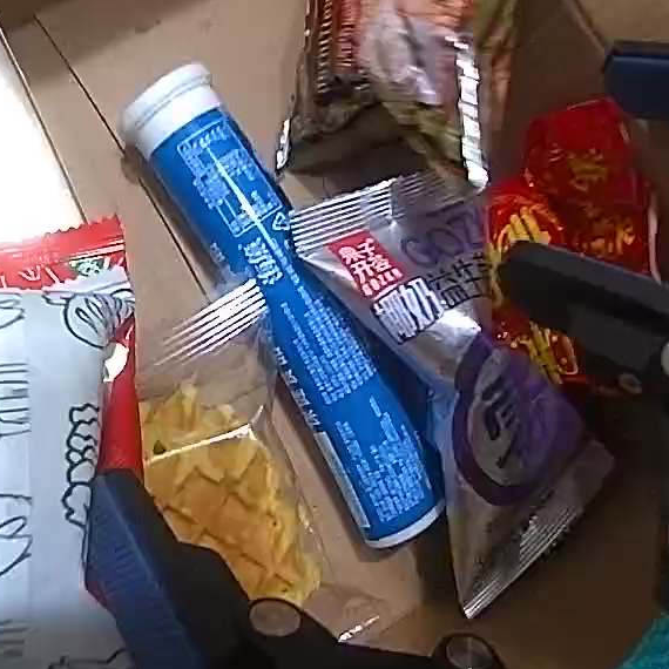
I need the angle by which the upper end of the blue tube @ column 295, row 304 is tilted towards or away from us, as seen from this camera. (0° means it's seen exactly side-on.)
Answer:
6° towards
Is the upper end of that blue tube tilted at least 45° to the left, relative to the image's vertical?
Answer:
no
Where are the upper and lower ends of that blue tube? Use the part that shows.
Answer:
column 147, row 87 and column 415, row 535
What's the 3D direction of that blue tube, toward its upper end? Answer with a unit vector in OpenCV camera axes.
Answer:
(-0.52, -0.84, -0.15)
